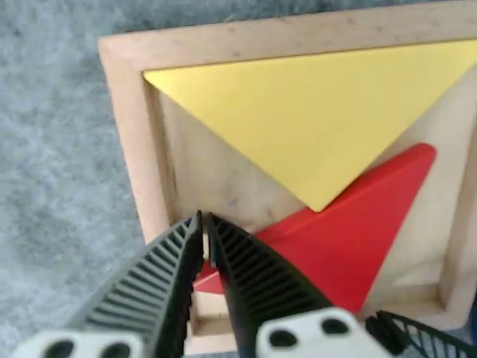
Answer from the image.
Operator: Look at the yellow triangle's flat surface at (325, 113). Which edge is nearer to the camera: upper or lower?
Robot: Upper.
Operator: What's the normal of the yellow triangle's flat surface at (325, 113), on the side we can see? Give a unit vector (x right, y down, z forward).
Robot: x=0.03, y=0.43, z=-0.90
